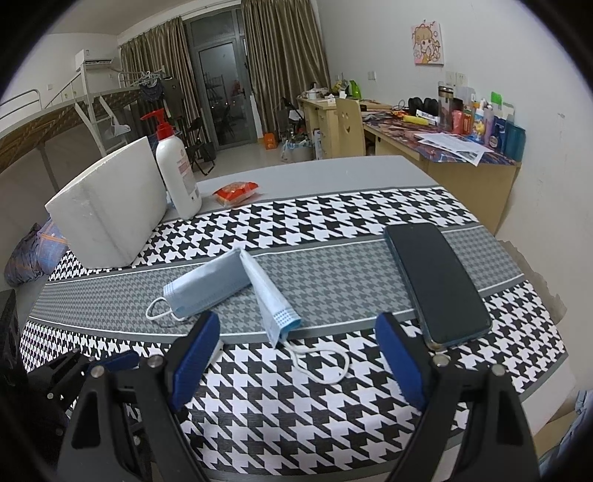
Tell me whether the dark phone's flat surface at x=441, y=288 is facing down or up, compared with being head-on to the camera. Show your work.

Normal (right, down, forward): x=-0.12, y=-0.76, z=-0.63
Result: up

